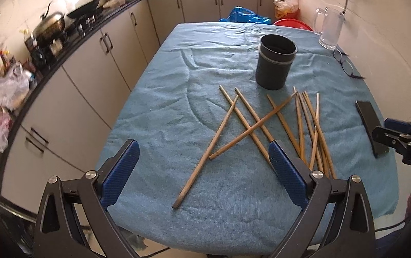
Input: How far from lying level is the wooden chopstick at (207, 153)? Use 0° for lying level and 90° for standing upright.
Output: 0°
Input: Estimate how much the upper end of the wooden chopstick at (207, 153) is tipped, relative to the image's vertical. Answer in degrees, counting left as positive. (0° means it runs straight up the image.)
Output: -30
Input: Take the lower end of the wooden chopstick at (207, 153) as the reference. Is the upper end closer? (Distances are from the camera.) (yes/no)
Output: No
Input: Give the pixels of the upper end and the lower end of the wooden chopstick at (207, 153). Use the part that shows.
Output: (237, 96) and (173, 208)
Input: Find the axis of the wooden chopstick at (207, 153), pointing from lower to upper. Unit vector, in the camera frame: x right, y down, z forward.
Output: x=0.47, y=-0.78, z=0.41
